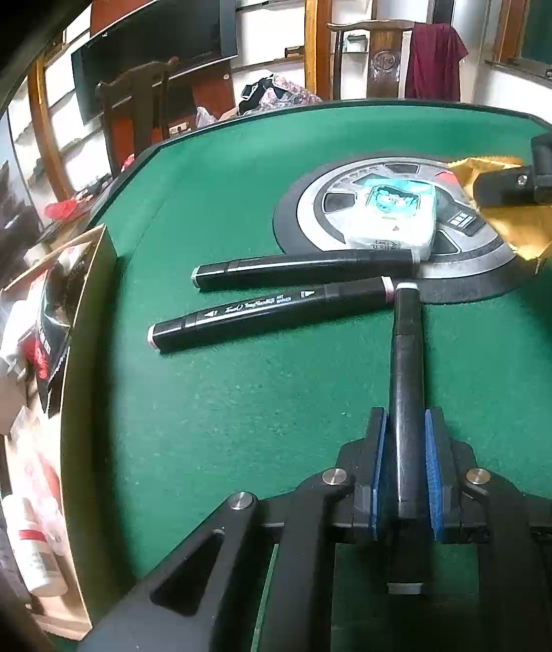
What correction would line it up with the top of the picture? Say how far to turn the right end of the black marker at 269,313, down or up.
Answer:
turn it 12 degrees down
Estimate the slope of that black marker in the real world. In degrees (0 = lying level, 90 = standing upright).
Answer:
0 degrees
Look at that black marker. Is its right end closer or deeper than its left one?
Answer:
closer
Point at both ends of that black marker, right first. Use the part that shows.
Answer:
394,290 and 147,342
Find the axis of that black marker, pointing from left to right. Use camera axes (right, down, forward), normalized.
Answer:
x=0.97, y=-0.19, z=-0.18
